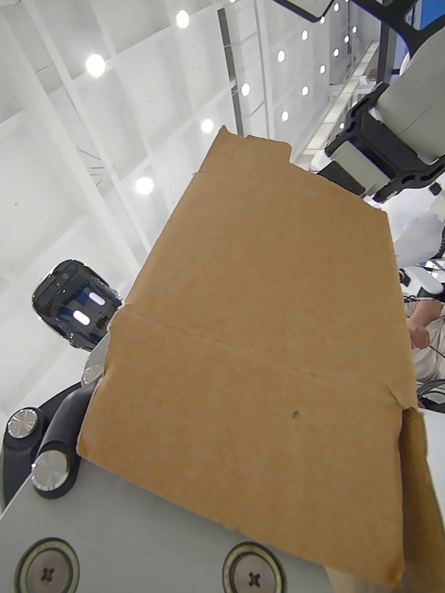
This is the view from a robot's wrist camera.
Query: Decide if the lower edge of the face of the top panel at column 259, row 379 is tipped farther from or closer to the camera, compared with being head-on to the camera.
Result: Closer to the camera
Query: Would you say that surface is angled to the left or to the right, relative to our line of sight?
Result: To the right
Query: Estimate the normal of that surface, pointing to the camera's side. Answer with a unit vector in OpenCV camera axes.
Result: (0.21, -0.55, -0.81)
